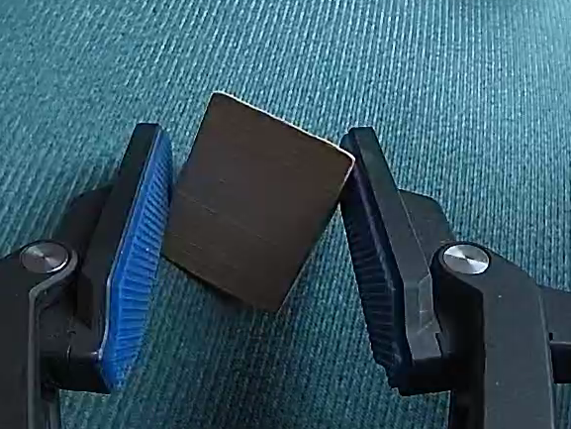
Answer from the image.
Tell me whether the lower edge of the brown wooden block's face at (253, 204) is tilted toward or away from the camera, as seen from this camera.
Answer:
away
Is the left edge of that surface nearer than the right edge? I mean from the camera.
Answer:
no
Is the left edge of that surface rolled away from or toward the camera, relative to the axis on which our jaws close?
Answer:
away
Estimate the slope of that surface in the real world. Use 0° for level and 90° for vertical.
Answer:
48°
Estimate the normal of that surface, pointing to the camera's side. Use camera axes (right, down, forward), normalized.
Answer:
[-0.25, 0.33, -0.91]
